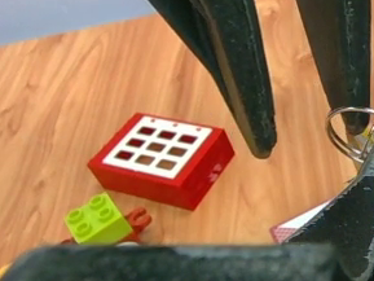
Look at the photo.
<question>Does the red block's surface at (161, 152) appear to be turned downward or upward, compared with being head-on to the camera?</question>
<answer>Upward</answer>
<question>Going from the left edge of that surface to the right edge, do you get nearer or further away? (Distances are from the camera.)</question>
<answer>Nearer</answer>
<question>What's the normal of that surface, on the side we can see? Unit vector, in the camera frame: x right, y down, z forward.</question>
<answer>x=-0.36, y=-0.68, z=-0.64</answer>
